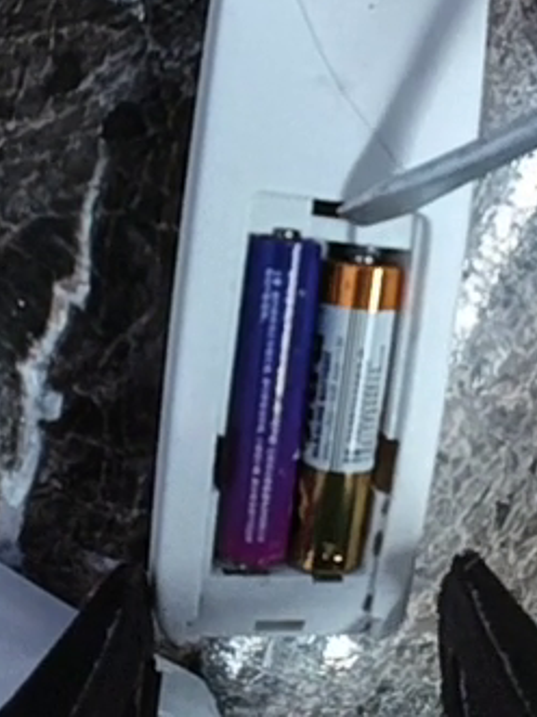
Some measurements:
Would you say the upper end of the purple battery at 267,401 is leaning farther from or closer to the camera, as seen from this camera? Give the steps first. Ends: upper 282,231; lower 252,571
Axis, lower to upper (right, down, forward): (0.09, -0.97, -0.21)
Result: Closer
